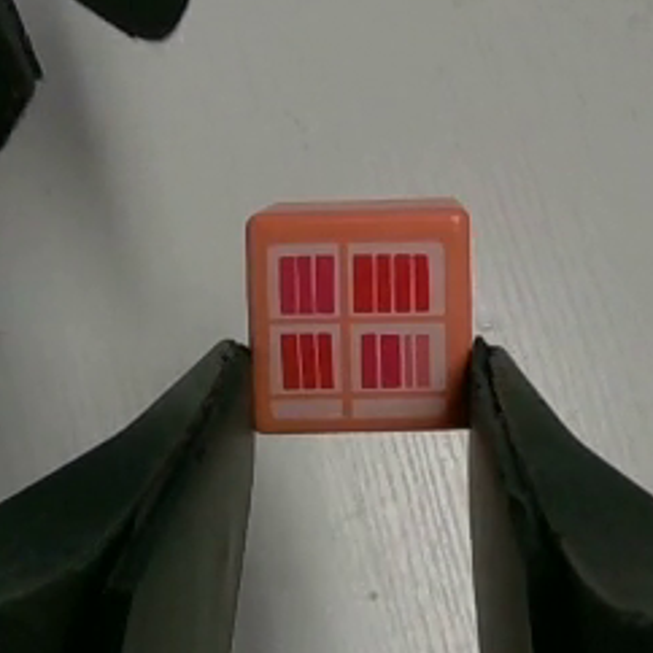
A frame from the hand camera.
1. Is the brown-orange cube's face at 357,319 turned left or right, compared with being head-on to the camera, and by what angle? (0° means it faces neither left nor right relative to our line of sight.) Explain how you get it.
Normal (right, down, forward): x=-0.06, y=0.17, z=-0.98
Result: 2 deg left
